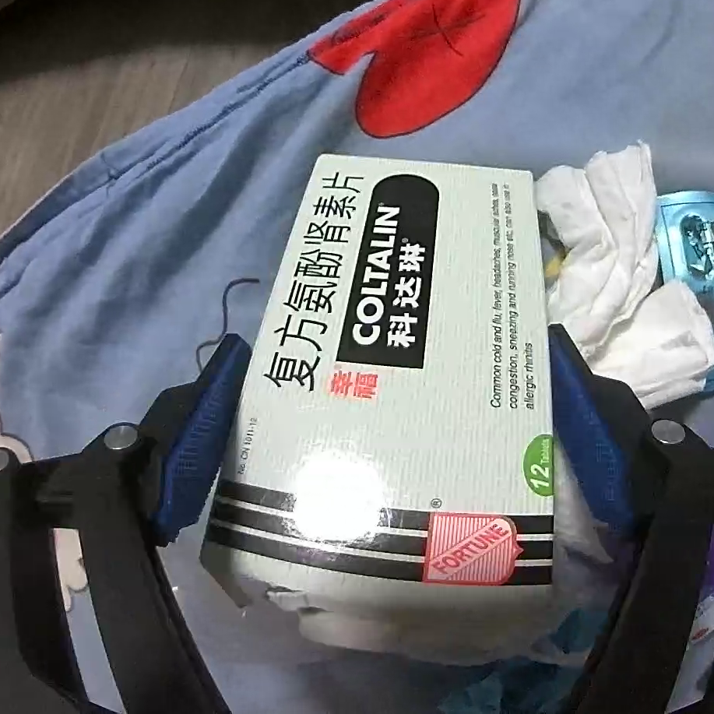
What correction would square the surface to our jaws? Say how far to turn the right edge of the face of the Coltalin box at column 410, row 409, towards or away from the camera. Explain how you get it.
Normal (right, down, forward): [-0.11, -0.47, -0.88]
Line between the fingertips: [1.00, 0.01, -0.07]
Result: turn it away from the camera by 3 degrees
